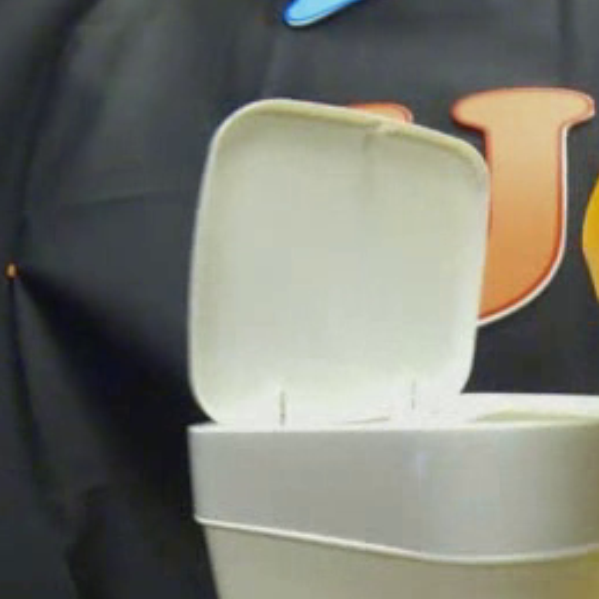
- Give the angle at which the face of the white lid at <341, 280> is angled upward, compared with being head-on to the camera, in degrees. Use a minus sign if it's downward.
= 6
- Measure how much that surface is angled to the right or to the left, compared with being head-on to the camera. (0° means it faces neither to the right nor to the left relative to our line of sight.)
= 42° to the right.
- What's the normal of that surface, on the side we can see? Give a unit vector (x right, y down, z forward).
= (0.62, -0.07, -0.78)
